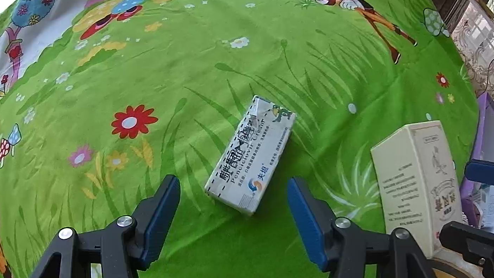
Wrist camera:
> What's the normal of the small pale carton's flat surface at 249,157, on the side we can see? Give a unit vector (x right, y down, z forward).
(0.08, -0.38, -0.92)
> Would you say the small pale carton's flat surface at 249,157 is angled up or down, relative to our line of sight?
Up
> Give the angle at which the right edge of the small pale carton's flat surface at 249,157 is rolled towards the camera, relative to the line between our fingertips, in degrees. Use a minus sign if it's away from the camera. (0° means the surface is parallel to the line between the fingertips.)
0
